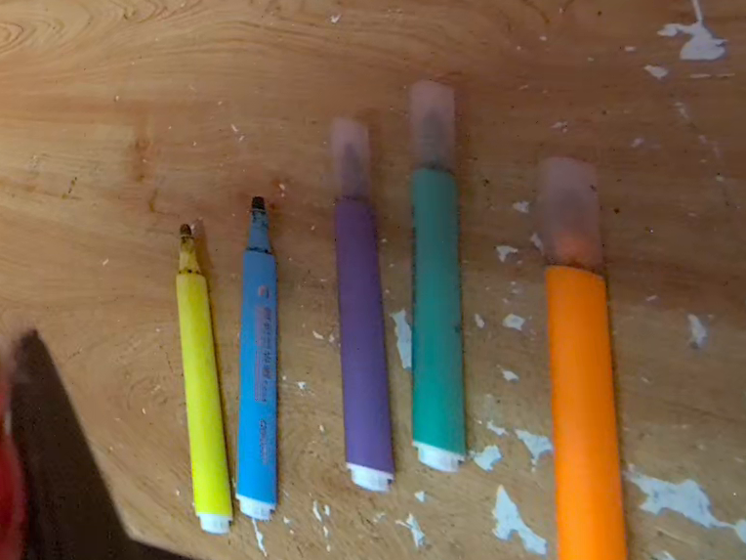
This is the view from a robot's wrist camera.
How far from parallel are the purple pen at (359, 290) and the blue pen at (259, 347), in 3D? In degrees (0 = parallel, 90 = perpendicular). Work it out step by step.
Ends: upper (348, 119); lower (371, 490)
Axis, lower to upper (right, down, forward): [0.02, -0.98, 0.18]
Other ends: upper (260, 197); lower (257, 521)
Other axis, lower to upper: [0.04, -0.98, 0.18]
Result: 1 degree.
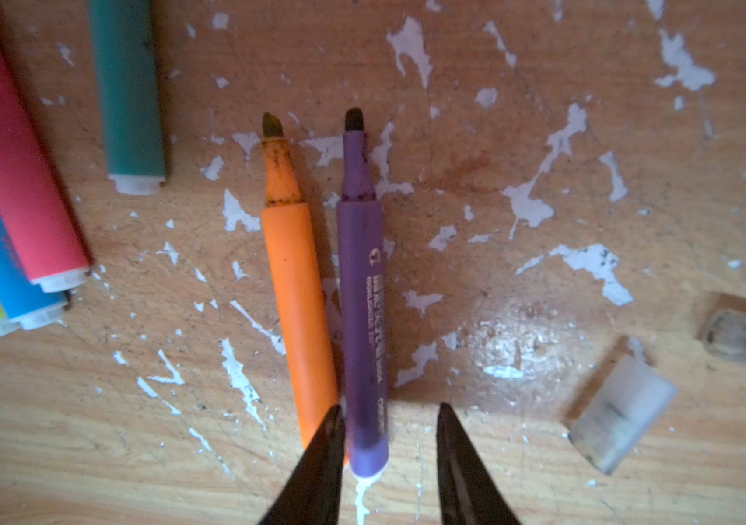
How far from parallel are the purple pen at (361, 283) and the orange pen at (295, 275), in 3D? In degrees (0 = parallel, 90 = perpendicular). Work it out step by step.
Ends: lower (371, 478); upper (353, 108)
Axis, upper to lower (right, down, forward): [0.05, 0.98, 0.21]
Other ends: upper (267, 113); lower (324, 439)
Other axis, lower to upper: [-0.13, -0.97, -0.20]
Result: 5 degrees.
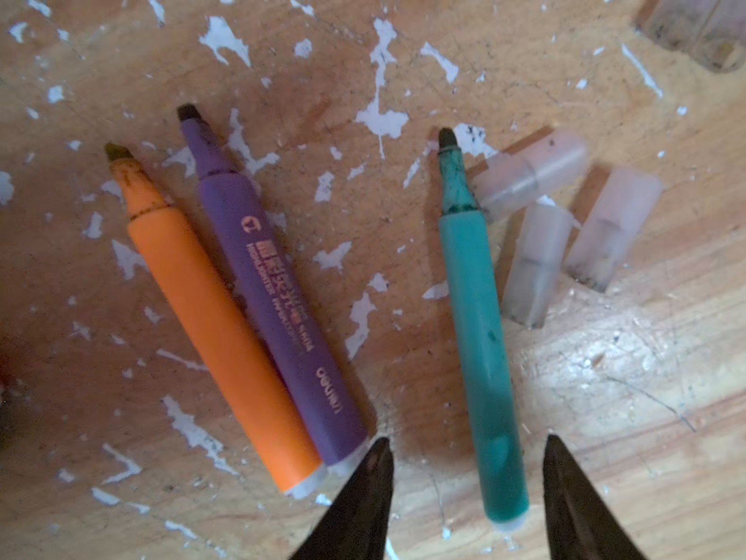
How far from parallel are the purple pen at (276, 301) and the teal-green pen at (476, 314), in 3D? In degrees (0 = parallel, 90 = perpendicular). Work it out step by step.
Ends: lower (355, 468); upper (184, 104)
Axis, upper to lower (right, down, forward): [0.43, 0.90, -0.05]
Other ends: upper (445, 128); lower (512, 530)
Other axis, lower to upper: [-0.18, -0.98, 0.01]
Result: 15 degrees.
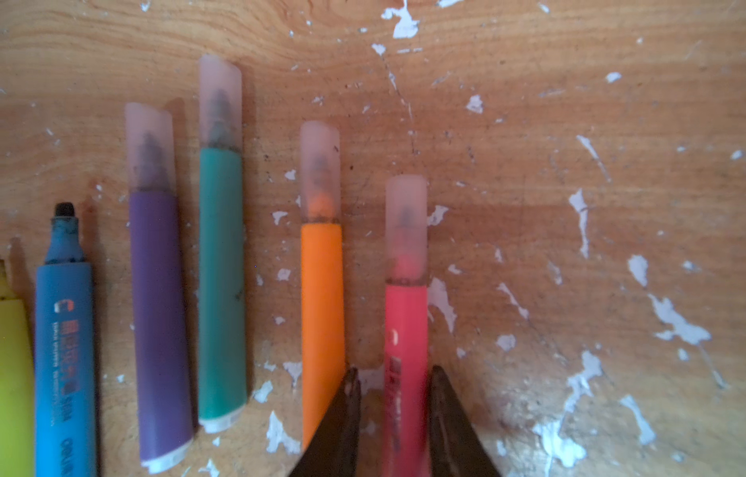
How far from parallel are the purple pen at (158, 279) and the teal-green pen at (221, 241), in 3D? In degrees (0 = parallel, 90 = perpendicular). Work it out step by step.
Ends: upper (149, 105); lower (168, 468)
Axis, lower to upper (right, down, forward): [-0.15, -0.98, 0.09]
Other ends: upper (221, 58); lower (222, 431)
Other axis, lower to upper: [-0.06, -0.99, 0.08]
Result: 5 degrees.
